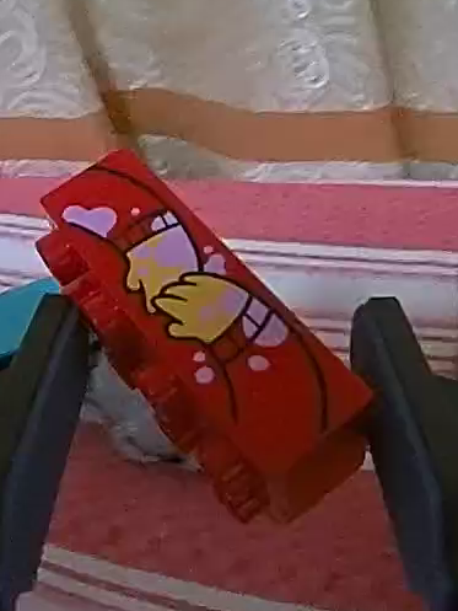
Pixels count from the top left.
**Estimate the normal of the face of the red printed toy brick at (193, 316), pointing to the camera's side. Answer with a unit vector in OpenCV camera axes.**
x=-0.04, y=-0.53, z=-0.84

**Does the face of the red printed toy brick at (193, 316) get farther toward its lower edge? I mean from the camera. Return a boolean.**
False

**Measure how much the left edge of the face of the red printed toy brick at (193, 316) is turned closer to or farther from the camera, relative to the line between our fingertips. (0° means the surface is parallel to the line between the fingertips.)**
3° farther.

